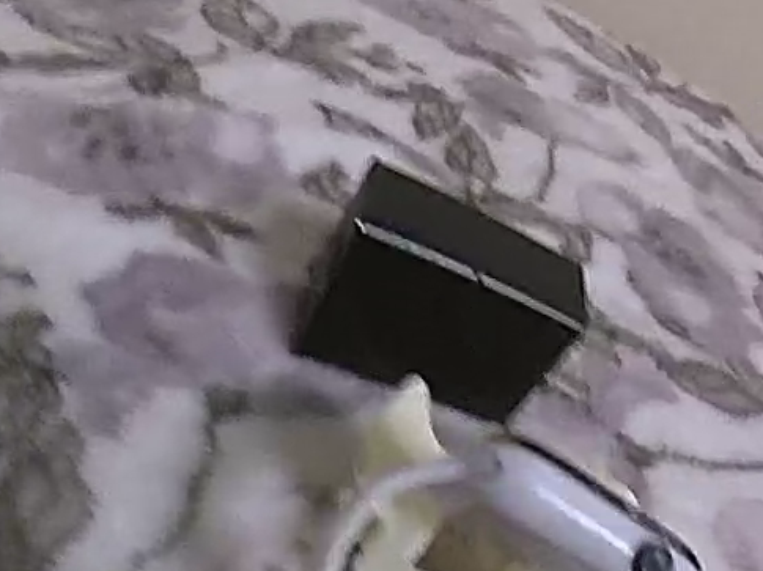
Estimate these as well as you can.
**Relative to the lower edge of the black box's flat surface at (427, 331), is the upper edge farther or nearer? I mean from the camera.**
Nearer

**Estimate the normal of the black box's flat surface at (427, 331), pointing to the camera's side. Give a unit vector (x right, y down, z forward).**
(-0.06, 0.57, -0.82)

